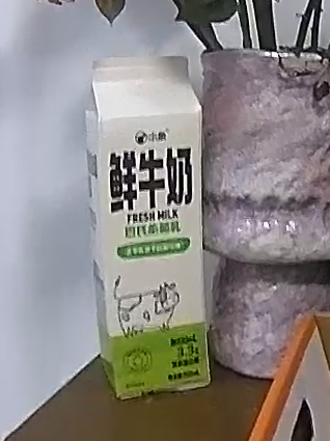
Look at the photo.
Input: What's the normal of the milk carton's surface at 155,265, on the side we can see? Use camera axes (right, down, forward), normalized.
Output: (0.22, 0.19, -0.96)
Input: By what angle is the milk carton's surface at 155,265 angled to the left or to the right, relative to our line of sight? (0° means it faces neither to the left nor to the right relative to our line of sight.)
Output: 12 deg right.
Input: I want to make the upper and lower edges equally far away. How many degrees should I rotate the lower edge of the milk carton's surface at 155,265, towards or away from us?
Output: Turn it 14 deg towards us.
